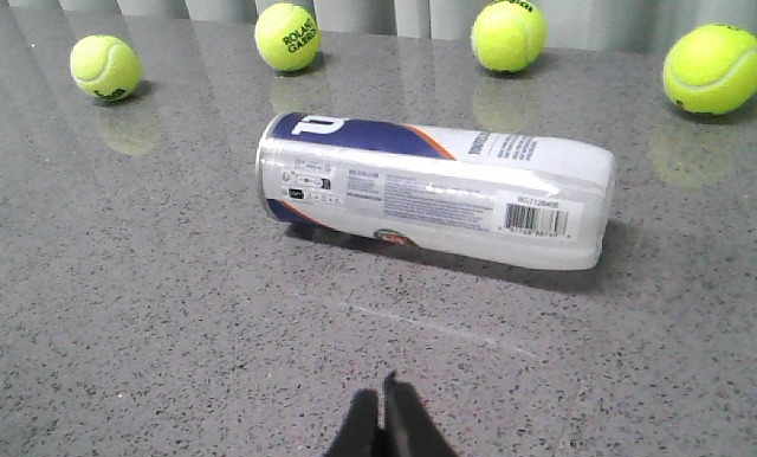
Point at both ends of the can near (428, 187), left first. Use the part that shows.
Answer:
(257, 153) and (608, 223)
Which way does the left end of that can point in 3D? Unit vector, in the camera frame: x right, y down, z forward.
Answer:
(-0.89, -0.21, 0.41)
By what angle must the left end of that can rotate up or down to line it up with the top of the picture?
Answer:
Turn it 11 deg down
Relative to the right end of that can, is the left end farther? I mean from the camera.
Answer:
Yes
